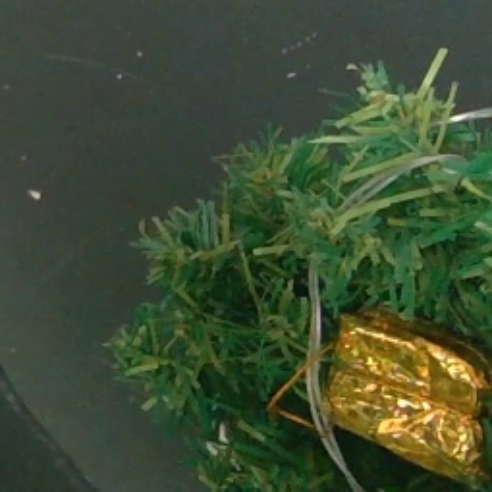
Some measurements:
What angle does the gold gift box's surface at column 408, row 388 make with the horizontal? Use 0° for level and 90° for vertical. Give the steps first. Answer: Normal (right, down, forward): (-0.27, 0.05, -0.96)
Up: (0.21, -0.40, -0.89)
Result: 38°
